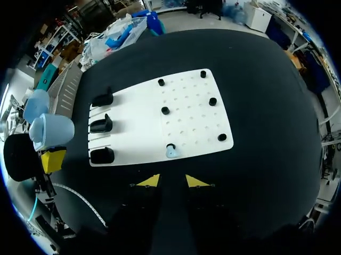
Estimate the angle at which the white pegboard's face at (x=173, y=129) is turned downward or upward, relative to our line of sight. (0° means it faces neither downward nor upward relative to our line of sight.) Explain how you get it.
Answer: Normal (right, down, forward): x=-0.20, y=-0.21, z=-0.96
Result: 12 deg upward.
